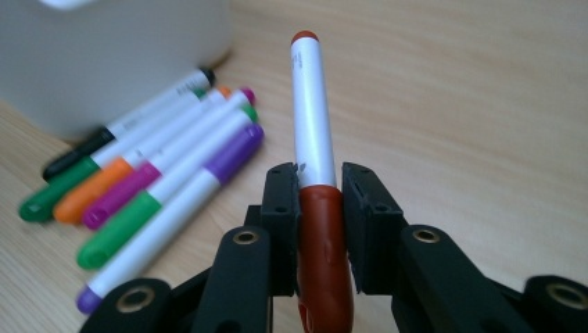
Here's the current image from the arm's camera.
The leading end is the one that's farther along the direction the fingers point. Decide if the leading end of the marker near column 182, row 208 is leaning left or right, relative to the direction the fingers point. right
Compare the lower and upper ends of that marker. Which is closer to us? the lower end
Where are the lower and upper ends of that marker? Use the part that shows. column 80, row 311 and column 261, row 128
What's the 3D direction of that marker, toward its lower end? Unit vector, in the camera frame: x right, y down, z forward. (-0.57, 0.68, -0.45)
